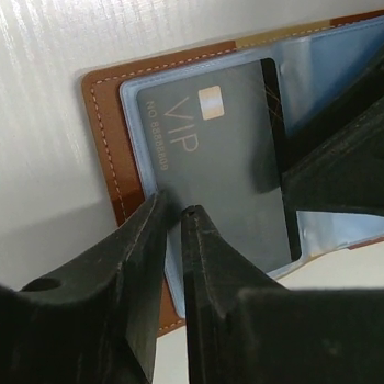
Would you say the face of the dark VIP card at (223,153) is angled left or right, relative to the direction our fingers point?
right

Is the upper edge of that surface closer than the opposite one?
yes

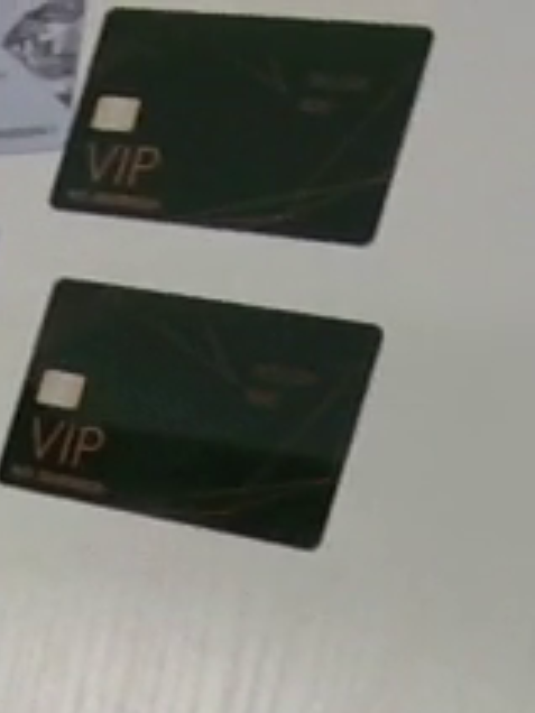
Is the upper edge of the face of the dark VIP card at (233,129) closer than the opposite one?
no

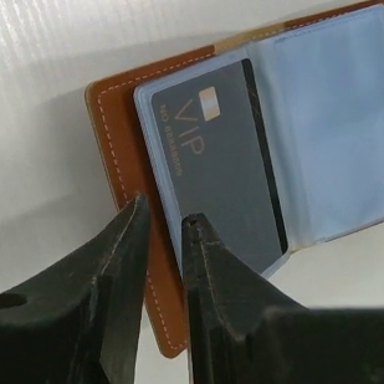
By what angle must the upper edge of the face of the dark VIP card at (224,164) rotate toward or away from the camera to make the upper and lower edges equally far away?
turn it away from the camera by 5 degrees

